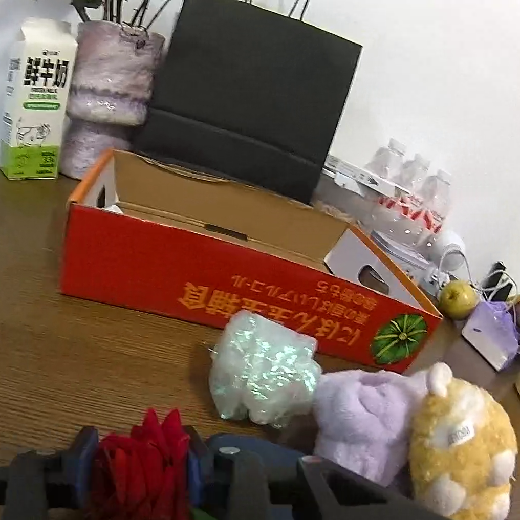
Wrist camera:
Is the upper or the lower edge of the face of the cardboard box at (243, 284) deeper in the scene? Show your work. Normal (right, down, forward): [0.20, 0.47, -0.86]
Result: Lower
